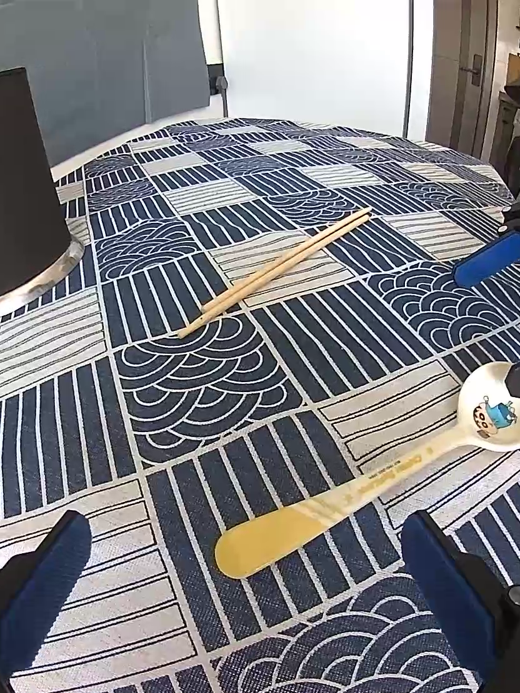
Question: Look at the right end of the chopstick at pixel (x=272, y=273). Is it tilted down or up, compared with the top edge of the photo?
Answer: up

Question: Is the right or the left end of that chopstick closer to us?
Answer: left

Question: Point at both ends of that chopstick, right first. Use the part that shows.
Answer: (x=368, y=213) and (x=178, y=338)

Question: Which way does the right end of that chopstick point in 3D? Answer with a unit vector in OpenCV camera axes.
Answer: x=0.64, y=-0.53, z=0.56

